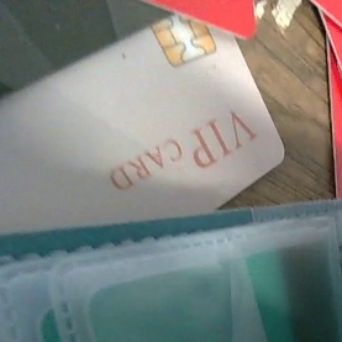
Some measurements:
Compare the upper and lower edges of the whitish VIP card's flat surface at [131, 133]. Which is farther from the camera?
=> the upper edge
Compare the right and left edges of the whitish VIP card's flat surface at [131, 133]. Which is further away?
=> the right edge
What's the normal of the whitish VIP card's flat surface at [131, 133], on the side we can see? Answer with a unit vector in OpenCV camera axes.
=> (0.54, -0.13, -0.83)
